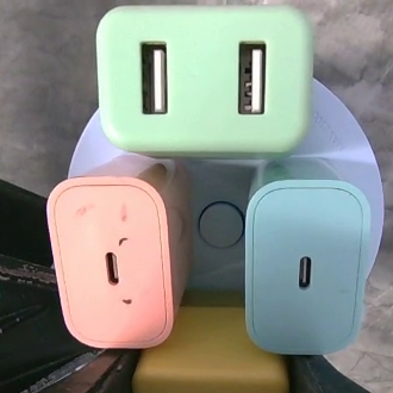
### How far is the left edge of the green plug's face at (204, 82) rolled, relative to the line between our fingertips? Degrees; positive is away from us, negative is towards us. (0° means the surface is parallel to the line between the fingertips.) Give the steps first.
Normal (right, down, forward): x=-0.07, y=0.14, z=-0.99
Line between the fingertips: x=1.00, y=-0.01, z=-0.09
Result: -1

